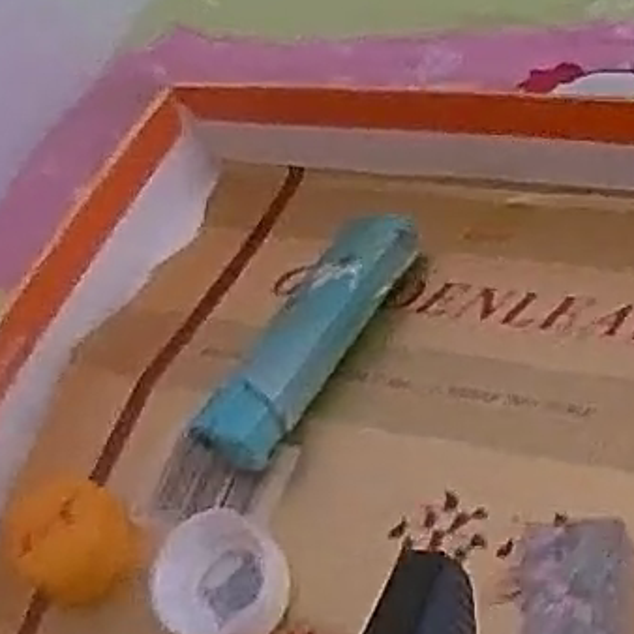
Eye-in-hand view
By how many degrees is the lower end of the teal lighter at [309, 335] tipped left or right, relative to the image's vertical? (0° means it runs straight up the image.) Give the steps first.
Ends: lower [219, 459]; upper [402, 213]
Result: 37° left
